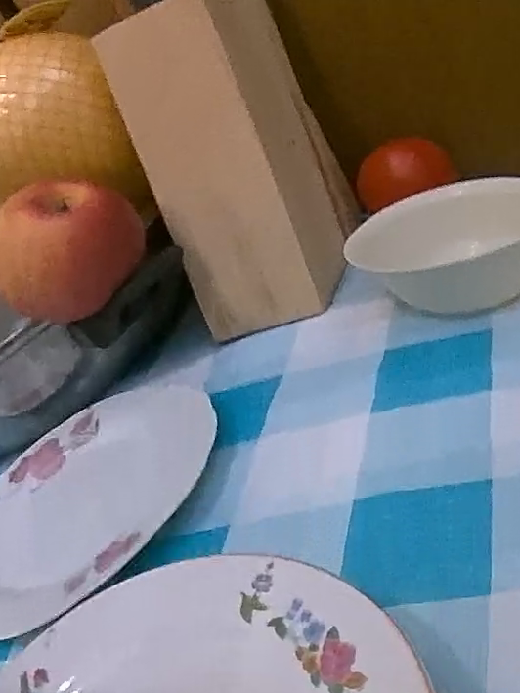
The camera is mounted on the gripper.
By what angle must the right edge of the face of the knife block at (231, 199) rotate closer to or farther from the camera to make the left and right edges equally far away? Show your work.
Normal (right, down, forward): (-0.29, 0.34, -0.89)
Result: Turn it 19° farther from the camera
